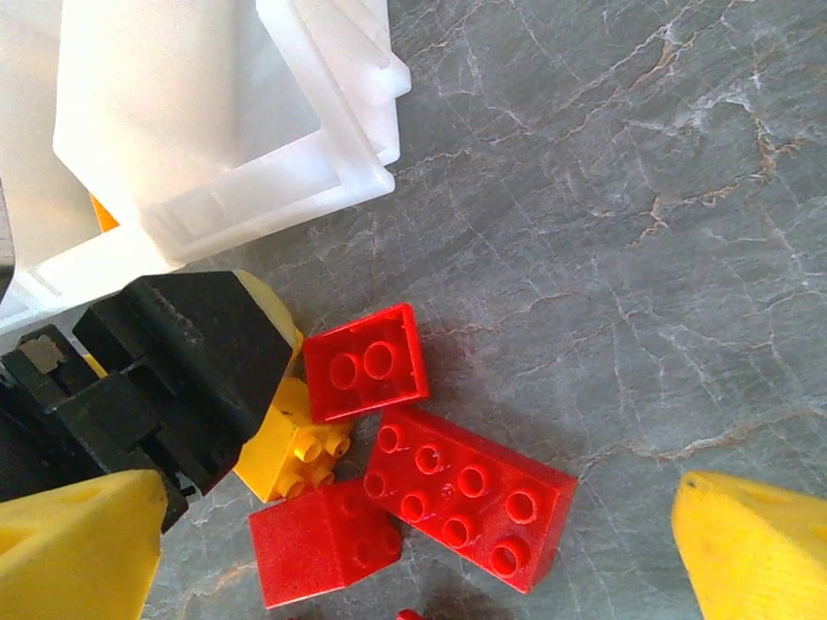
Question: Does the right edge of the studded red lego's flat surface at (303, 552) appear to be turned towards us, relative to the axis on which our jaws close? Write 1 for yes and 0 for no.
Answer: 1

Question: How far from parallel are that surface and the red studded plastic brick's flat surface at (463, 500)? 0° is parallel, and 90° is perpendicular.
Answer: 1 deg

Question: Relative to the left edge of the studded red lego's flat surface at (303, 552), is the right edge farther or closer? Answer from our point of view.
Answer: closer

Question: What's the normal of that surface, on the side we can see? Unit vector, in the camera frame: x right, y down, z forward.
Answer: (-0.53, -0.13, -0.84)

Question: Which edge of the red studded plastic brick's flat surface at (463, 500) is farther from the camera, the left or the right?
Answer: the left edge

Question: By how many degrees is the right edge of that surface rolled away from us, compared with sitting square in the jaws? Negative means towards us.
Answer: -30

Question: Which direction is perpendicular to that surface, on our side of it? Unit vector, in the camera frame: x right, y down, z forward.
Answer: (-0.52, -0.14, -0.85)

